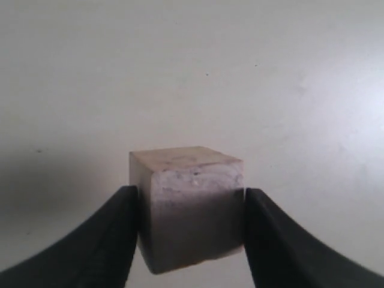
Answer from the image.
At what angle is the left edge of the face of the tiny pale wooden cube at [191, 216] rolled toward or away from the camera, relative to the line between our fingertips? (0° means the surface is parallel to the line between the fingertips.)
20 deg toward.

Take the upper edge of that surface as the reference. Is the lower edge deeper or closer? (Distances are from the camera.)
Deeper.

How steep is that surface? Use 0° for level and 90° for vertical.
5 deg.

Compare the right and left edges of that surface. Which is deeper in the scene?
Right.

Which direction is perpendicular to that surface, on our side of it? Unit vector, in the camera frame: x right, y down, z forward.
(0.35, 0.11, -0.93)

